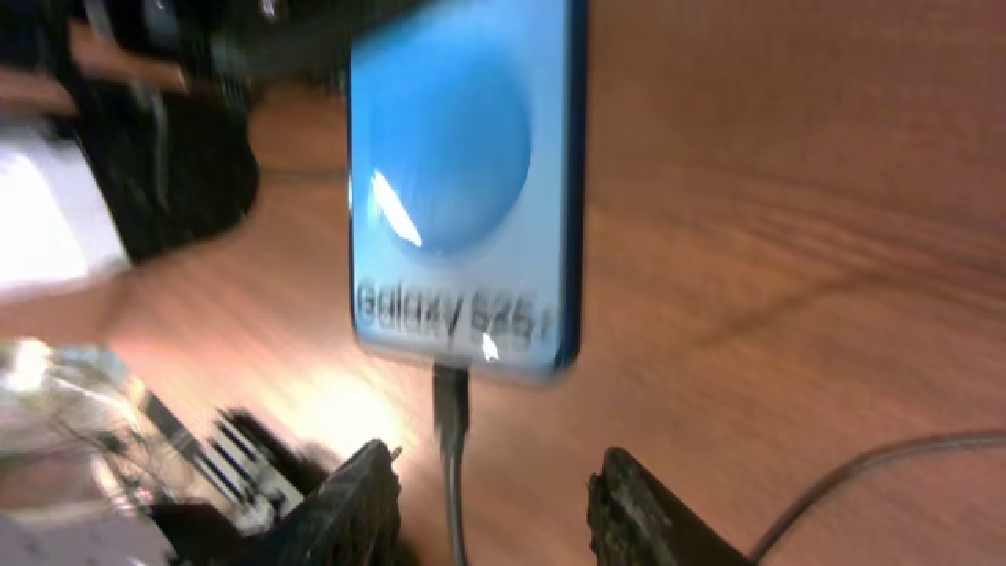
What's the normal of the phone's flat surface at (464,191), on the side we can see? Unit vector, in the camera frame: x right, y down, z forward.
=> (-0.57, 0.05, -0.82)
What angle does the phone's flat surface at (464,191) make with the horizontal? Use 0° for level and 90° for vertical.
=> 15°
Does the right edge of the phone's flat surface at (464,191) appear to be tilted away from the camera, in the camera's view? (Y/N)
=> N
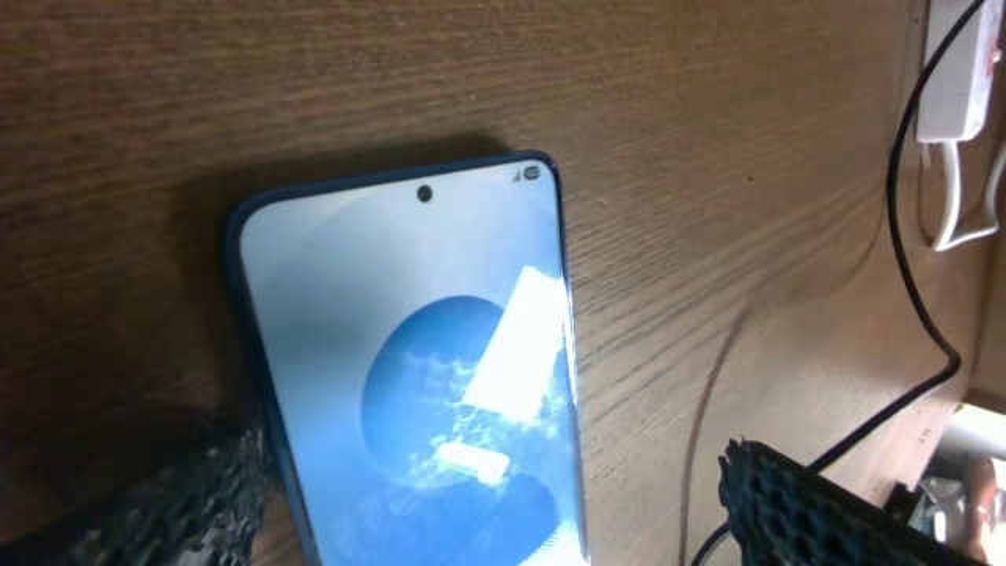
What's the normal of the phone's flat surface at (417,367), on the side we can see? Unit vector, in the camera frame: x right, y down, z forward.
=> (0.60, 0.15, -0.79)
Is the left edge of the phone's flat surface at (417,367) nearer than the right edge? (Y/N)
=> Y
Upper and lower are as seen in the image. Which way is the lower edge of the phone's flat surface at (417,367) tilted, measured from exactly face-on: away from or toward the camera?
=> Away
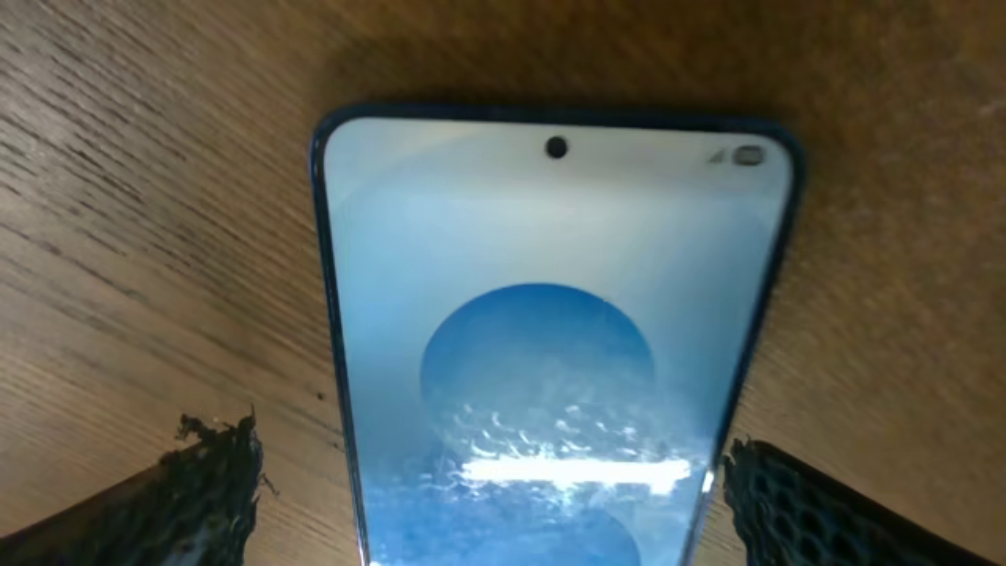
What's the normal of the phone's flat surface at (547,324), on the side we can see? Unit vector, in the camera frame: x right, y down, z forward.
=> (0.00, 0.41, -0.91)
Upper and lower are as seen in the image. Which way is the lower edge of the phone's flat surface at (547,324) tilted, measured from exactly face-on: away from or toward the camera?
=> Away
